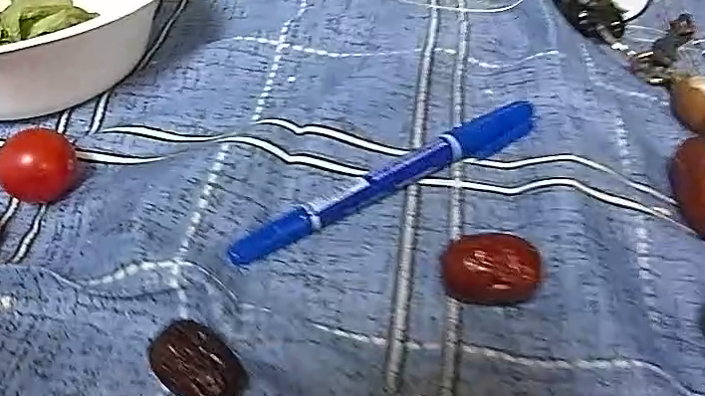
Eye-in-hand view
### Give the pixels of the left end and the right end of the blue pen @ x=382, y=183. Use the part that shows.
x=229, y=259 and x=534, y=109

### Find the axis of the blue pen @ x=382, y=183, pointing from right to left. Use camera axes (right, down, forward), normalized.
(-0.81, 0.41, -0.42)

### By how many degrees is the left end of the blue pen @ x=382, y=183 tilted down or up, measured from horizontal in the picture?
down by 26 deg

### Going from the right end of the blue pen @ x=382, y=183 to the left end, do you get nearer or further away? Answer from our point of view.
nearer

